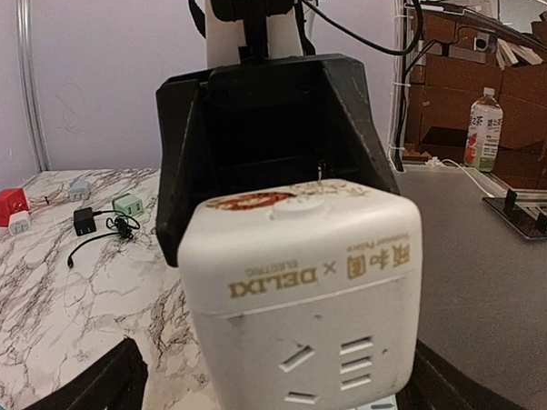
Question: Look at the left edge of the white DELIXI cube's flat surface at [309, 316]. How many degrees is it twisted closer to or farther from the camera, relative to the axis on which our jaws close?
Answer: Closer by 6 degrees.

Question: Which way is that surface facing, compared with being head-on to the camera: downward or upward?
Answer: Down.

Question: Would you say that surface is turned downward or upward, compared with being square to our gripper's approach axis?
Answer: Up.

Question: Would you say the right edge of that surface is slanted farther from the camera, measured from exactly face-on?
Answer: Yes.

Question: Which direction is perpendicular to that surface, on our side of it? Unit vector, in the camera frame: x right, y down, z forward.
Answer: (0.12, 0.17, -0.98)

